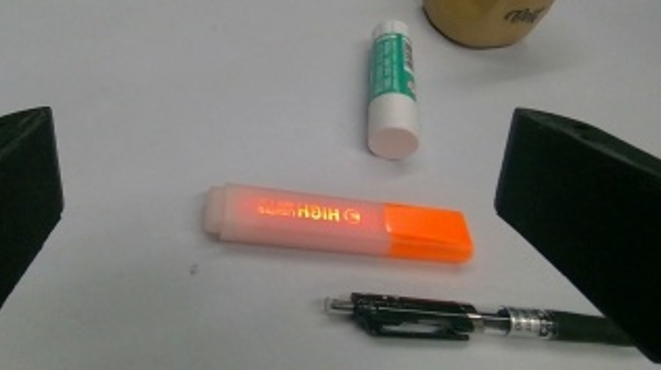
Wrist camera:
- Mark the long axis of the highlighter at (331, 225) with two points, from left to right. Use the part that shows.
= (204, 212) and (471, 240)
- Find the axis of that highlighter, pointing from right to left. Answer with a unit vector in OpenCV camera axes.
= (-0.95, -0.10, -0.29)
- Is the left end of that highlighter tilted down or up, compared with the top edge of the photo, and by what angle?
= 6° up
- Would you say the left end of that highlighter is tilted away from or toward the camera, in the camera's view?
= toward
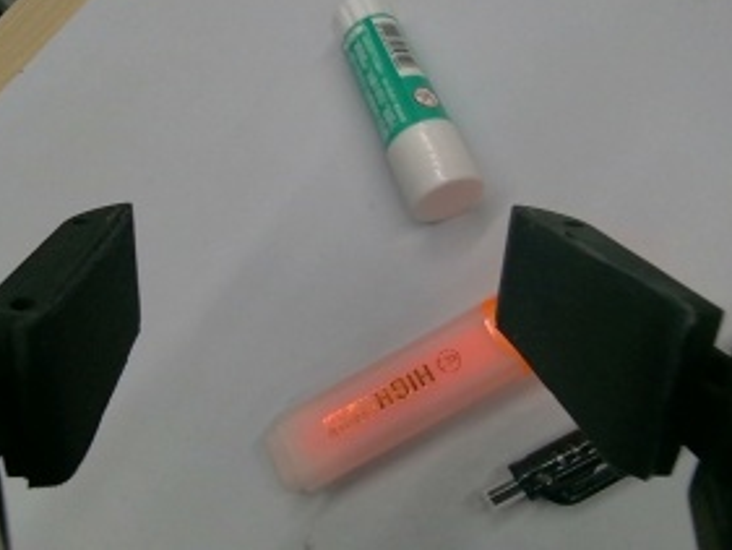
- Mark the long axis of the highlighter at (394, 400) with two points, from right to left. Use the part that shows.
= (515, 332) and (274, 466)
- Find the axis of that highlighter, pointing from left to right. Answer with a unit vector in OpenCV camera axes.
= (0.86, -0.50, 0.01)
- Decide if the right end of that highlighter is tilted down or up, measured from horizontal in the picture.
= up
